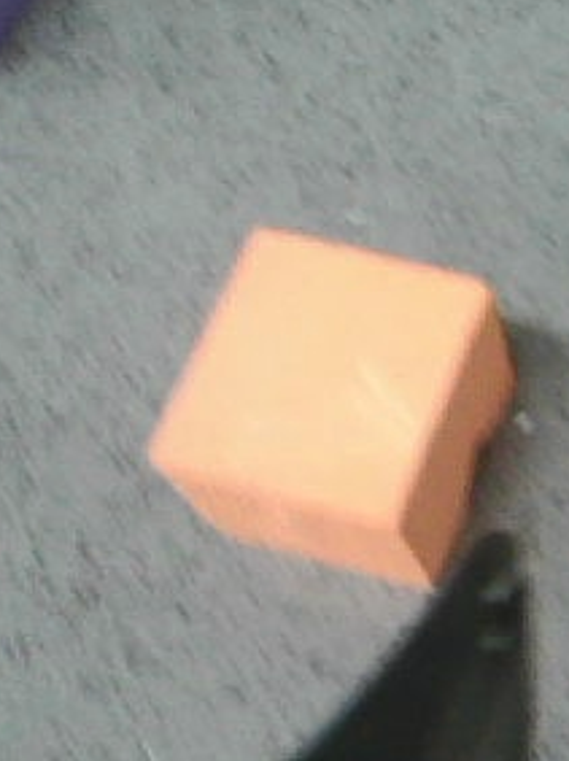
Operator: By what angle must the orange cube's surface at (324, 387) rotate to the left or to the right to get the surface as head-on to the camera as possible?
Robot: turn it right by 13°
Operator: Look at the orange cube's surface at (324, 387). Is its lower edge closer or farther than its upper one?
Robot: closer
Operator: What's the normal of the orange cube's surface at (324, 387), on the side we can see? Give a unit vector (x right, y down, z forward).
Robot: x=-0.23, y=-0.37, z=-0.90
